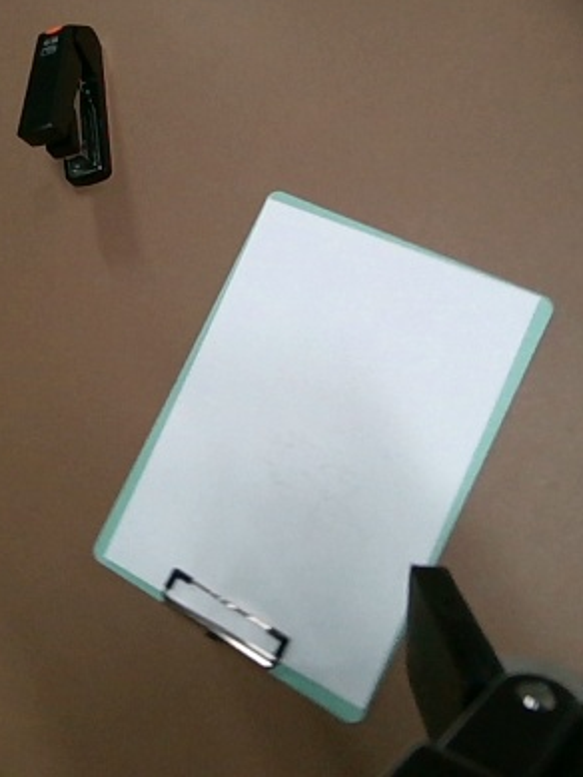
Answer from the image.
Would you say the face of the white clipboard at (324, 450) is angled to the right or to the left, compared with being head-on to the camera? left
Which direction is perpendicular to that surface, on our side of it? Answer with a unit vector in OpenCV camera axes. [-0.23, -0.11, -0.97]
